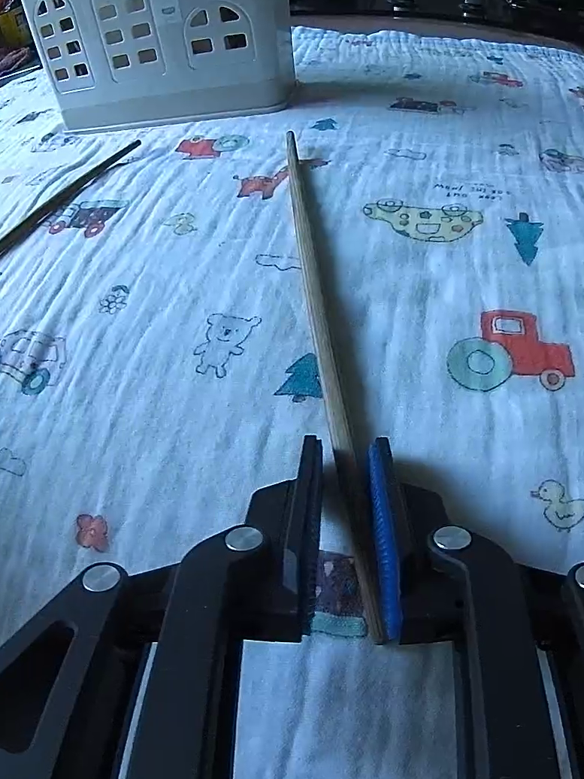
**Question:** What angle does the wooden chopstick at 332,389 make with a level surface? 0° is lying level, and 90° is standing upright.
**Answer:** 1°

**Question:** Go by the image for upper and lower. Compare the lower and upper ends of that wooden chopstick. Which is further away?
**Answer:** upper

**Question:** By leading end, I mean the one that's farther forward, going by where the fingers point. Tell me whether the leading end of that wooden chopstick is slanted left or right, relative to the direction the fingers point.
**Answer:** left

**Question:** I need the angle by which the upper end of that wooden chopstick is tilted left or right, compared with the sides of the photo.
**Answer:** left by 11°

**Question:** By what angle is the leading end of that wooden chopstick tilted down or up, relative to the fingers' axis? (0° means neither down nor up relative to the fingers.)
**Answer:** up by 37°

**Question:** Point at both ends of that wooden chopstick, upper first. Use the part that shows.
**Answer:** 285,132 and 382,643

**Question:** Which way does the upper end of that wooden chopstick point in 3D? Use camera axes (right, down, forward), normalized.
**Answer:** [-0.11, -0.84, 0.53]

